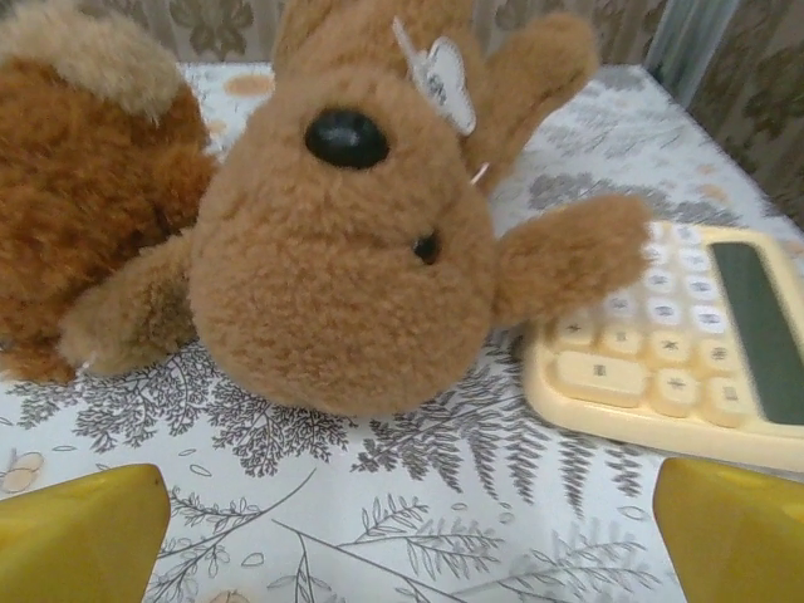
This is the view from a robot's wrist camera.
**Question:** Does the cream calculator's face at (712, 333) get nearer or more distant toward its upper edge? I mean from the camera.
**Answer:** More distant

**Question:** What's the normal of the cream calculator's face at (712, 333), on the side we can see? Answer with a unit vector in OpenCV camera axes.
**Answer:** (0.04, -0.65, -0.76)

